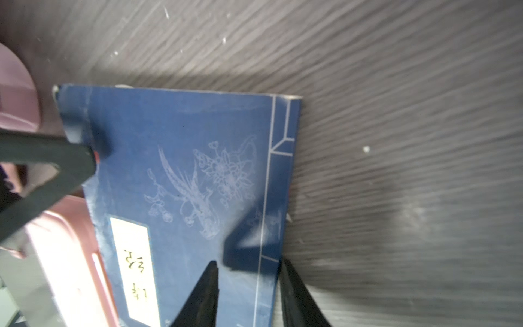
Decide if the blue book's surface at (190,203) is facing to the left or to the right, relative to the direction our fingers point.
To the left
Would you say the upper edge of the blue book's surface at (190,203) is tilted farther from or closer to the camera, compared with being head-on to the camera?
Closer to the camera
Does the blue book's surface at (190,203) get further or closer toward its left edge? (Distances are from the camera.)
Further
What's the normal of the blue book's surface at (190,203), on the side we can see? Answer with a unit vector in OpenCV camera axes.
(-0.22, 0.27, -0.94)
